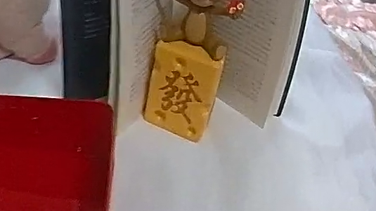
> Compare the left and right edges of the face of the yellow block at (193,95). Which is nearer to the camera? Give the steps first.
Normal (right, down, forward): x=-0.29, y=0.50, z=-0.82
Result: the right edge
